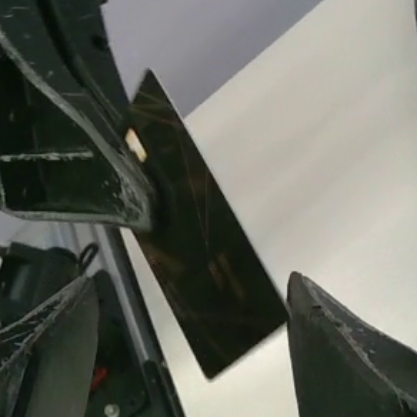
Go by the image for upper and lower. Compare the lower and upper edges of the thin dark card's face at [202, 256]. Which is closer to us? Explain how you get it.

Normal (right, down, forward): [-0.66, 0.12, -0.75]
Result: Upper.

